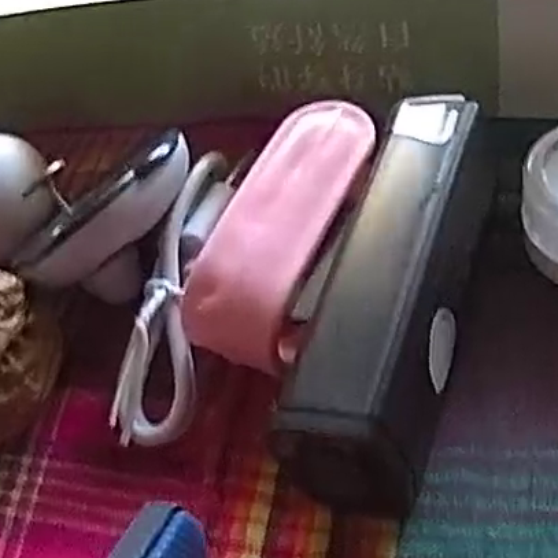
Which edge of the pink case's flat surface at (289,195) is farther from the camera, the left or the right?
the left edge
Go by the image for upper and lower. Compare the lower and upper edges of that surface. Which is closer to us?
the lower edge
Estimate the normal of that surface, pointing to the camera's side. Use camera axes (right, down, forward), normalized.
x=-0.20, y=-0.53, z=-0.82
